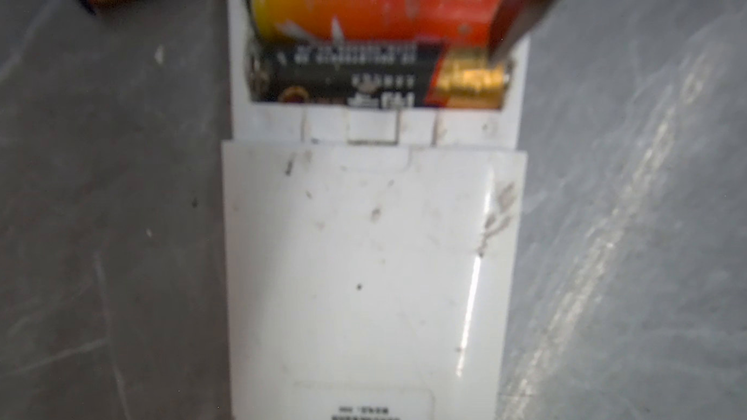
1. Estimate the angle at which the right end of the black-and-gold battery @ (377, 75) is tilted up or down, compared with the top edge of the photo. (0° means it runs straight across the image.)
2 deg down
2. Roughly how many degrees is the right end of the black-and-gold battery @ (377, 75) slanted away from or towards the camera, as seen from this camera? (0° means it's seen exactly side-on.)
1 deg towards
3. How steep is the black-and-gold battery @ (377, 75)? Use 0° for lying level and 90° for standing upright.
2 deg
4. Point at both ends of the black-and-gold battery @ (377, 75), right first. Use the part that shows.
(509, 79) and (247, 72)
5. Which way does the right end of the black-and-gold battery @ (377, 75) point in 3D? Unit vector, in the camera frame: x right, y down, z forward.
[1.00, 0.04, -0.01]
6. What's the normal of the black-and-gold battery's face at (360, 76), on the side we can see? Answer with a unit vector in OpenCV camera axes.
[-0.01, -0.14, -0.99]
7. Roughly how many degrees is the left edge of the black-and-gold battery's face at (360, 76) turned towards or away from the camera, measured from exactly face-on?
3 deg away
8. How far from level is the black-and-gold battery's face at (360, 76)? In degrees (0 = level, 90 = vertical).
6 deg
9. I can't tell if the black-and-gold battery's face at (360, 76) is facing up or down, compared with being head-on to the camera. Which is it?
Up
